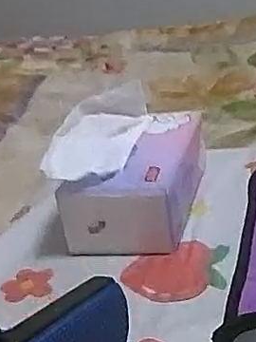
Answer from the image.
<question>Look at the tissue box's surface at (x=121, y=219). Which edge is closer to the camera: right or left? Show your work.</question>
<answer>Normal (right, down, forward): [-0.26, 0.41, -0.88]
Result: right</answer>
